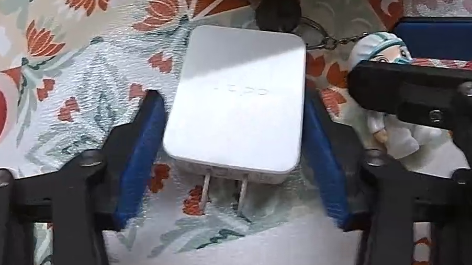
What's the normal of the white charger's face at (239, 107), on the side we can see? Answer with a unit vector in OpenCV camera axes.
(0.00, -0.30, -0.96)
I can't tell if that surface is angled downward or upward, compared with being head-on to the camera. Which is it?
Up.
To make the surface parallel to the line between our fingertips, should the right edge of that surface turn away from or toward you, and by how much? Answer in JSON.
{"turn": "away", "degrees": 2}
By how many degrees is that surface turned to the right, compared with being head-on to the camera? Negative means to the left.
0
